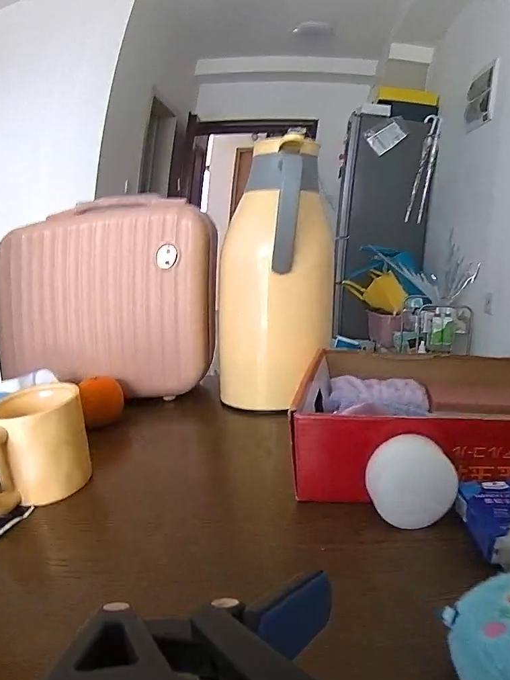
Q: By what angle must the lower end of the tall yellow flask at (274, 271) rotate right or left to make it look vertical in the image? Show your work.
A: Ends: lower (267, 410); upper (293, 133)
Result: turn it right by 5 deg
